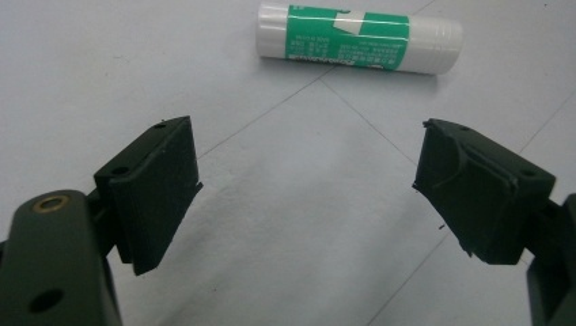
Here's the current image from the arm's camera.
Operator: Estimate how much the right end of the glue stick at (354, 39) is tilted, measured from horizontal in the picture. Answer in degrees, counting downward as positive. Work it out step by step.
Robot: Ends: right (461, 48); left (257, 32)
Result: 4
